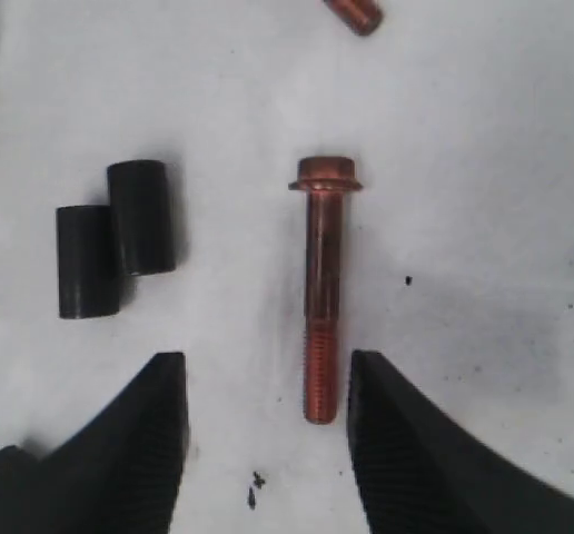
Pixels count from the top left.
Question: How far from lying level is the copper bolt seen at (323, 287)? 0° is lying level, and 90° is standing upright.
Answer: 5°.

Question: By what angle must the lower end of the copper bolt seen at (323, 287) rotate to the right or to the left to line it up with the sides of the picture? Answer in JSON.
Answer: {"turn": "right", "degrees": 1}

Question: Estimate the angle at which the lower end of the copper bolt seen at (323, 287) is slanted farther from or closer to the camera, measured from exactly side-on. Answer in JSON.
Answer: {"direction": "farther", "degrees": 3}

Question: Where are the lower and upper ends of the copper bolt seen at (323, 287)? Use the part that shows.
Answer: (320, 423) and (326, 157)

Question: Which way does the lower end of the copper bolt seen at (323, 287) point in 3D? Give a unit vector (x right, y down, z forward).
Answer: x=-0.03, y=1.00, z=0.01

